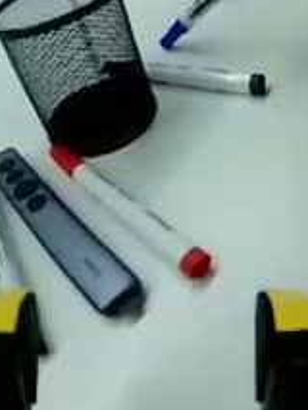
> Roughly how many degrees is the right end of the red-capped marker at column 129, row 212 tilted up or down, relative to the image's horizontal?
39° down
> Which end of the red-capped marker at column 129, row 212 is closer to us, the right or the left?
the right end
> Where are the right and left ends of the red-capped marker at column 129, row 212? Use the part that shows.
column 209, row 274 and column 52, row 147
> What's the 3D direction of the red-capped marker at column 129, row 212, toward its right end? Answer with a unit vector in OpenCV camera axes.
x=0.66, y=0.49, z=-0.57
